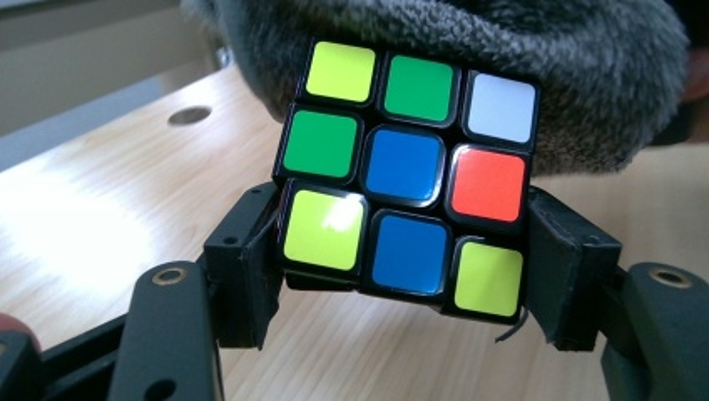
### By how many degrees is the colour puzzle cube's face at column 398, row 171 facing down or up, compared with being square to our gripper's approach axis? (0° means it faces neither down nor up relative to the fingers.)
up by 25°

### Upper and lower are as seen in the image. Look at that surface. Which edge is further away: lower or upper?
the upper edge

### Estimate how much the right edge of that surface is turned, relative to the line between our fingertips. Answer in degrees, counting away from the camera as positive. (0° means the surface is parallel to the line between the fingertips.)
1

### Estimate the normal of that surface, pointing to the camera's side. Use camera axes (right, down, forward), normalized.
x=0.02, y=-0.12, z=-0.99

